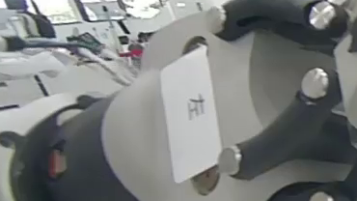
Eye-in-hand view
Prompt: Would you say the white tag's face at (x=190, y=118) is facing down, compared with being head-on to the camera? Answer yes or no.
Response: no

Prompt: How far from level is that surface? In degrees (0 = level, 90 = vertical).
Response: 62 deg

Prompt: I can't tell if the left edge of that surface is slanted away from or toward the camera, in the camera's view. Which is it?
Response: away

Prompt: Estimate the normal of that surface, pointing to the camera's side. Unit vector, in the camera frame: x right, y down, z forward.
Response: (-0.86, -0.19, -0.48)

